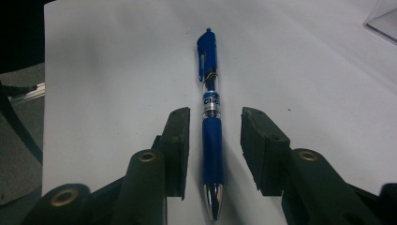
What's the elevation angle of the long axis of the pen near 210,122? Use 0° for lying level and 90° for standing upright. 0 degrees.
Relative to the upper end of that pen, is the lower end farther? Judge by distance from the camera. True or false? False.
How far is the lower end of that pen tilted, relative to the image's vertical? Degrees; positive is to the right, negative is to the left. 2
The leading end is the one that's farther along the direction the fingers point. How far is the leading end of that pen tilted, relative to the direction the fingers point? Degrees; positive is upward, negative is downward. 38
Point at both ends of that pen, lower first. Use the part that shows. 214,219 and 206,28
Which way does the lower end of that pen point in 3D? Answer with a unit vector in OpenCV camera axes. (0.00, 0.83, -0.56)
